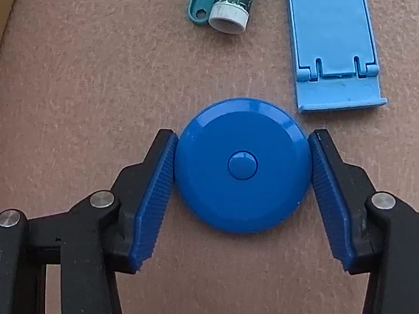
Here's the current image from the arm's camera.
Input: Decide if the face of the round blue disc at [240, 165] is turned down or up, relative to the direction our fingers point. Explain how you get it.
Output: Normal (right, down, forward): (-0.09, 0.04, -1.00)
Fingers: (0.09, -0.54, 0.83)
Result: up
